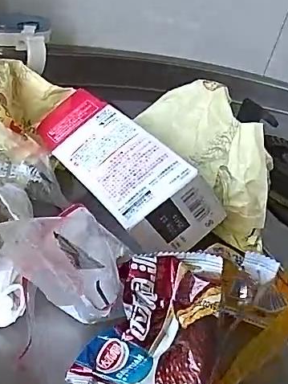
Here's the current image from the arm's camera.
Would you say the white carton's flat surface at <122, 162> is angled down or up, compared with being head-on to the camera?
up
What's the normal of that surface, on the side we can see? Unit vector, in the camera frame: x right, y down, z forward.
x=-0.41, y=-0.54, z=-0.74
